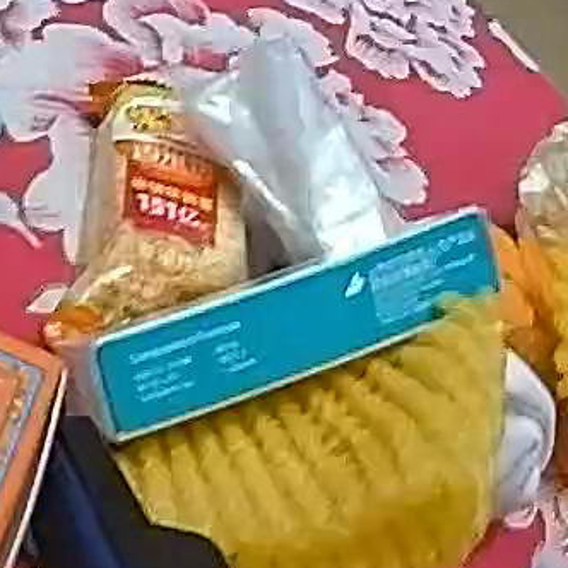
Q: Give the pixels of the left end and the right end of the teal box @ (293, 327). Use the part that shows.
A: (84, 401) and (497, 244)
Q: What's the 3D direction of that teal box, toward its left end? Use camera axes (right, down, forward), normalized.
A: [-0.89, 0.31, -0.35]
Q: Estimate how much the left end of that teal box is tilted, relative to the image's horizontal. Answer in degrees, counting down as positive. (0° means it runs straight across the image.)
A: 21
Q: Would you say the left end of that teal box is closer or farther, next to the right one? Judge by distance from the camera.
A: Closer
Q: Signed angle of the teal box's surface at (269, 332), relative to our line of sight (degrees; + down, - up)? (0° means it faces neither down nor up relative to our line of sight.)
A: -3
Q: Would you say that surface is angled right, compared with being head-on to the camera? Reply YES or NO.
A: YES
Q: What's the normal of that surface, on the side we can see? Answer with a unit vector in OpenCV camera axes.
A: [0.33, -0.10, -0.94]
